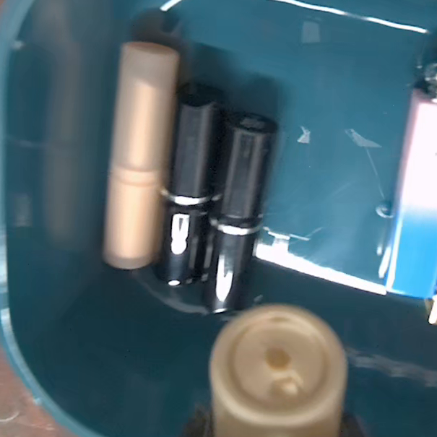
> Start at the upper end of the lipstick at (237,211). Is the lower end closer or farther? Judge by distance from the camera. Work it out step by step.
Ends: lower (219,313); upper (254,114)
Axis, upper to lower (right, down, forward): x=-0.14, y=0.86, z=0.49
Result: Farther.
